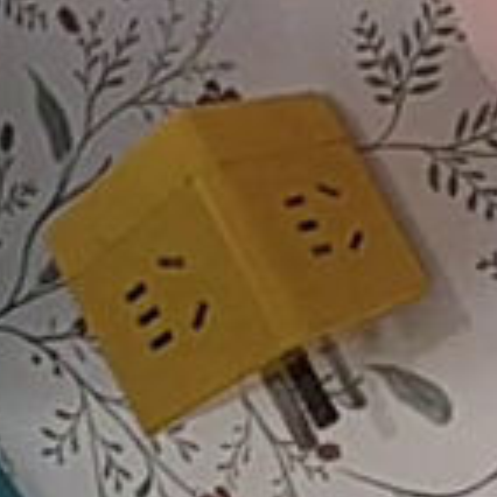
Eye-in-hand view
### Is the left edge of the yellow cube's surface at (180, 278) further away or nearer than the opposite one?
Further away

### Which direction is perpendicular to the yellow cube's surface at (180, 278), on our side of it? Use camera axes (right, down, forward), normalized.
(-0.61, 0.18, -0.77)

